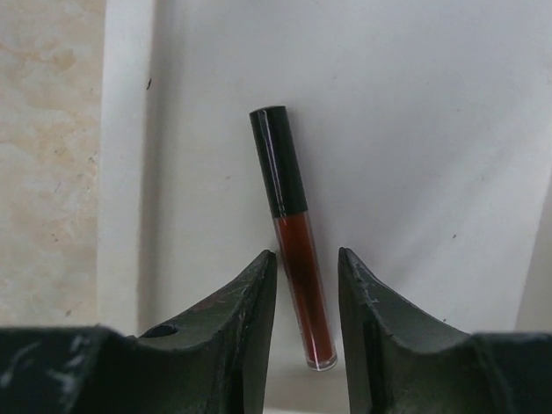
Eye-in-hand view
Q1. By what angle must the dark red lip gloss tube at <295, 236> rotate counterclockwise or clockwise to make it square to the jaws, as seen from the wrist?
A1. turn it clockwise by 15 degrees

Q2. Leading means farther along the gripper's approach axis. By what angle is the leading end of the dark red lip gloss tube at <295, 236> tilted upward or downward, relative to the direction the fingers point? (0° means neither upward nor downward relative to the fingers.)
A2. upward by 51 degrees

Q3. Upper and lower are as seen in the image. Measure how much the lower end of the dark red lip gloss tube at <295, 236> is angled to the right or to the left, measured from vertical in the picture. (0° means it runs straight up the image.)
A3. to the right by 12 degrees

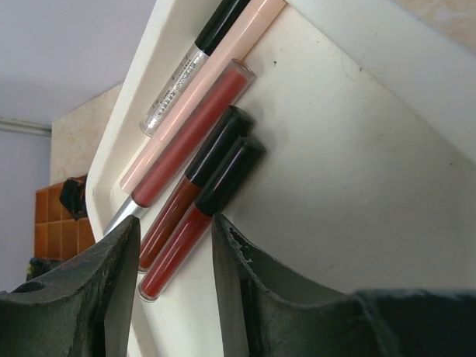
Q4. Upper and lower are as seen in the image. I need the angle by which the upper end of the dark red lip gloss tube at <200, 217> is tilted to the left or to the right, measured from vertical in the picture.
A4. to the right by 36 degrees

